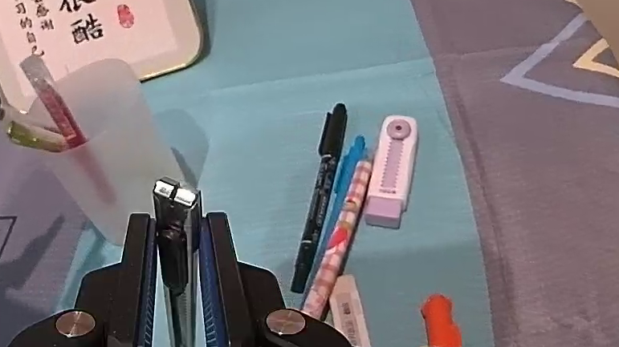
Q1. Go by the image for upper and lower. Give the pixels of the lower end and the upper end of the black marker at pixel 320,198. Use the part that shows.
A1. 296,293 and 340,103

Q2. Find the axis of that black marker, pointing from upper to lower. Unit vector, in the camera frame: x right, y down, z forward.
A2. [-0.19, 0.79, -0.58]

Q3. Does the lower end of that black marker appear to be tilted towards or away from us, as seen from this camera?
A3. towards

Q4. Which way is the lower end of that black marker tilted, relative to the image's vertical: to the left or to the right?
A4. left

